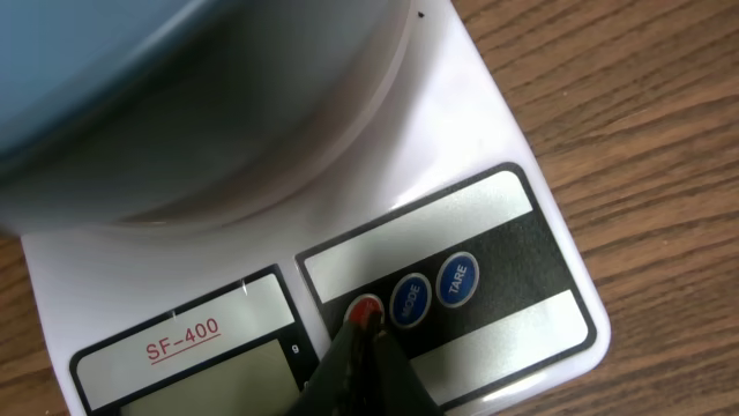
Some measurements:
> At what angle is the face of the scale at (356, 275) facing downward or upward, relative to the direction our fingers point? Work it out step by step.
Normal (right, down, forward): [-0.06, -0.07, -1.00]
Fingers: [0.01, -0.44, 0.90]
Result: 30 degrees upward
